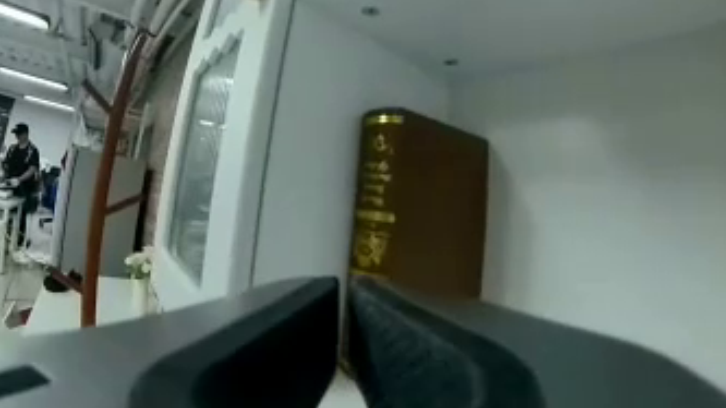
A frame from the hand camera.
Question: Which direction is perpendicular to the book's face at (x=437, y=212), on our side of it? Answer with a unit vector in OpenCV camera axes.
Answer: x=0.66, y=0.07, z=-0.75

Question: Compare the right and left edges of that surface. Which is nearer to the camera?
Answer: left

